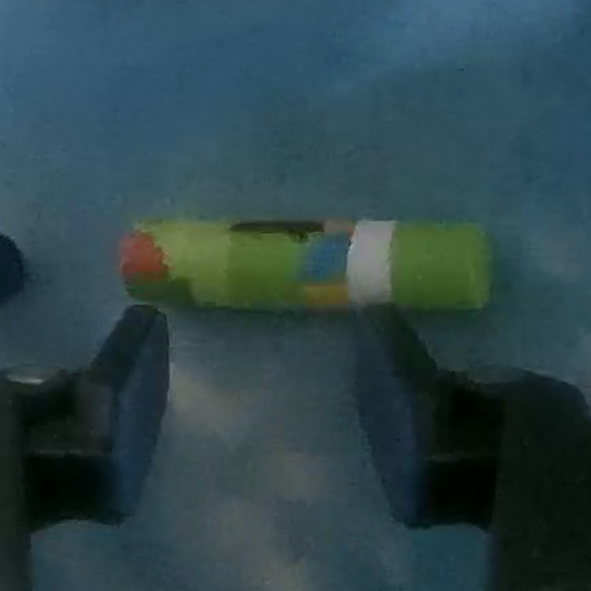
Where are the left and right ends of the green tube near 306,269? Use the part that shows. 119,267 and 493,267
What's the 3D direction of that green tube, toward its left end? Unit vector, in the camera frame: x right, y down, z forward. x=-0.93, y=-0.01, z=0.37
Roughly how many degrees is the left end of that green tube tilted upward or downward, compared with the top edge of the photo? 0 deg
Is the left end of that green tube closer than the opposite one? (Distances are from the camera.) no
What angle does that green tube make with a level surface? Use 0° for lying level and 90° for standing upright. 1 deg
